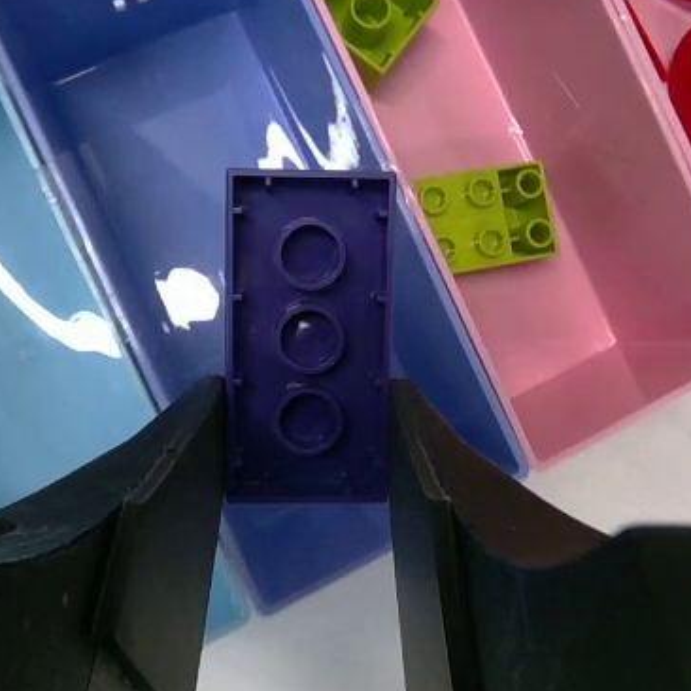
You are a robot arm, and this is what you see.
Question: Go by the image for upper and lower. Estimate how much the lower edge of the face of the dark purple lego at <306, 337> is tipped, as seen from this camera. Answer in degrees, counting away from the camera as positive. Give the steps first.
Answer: Normal (right, down, forward): (0.01, 0.10, -0.99)
Result: 5

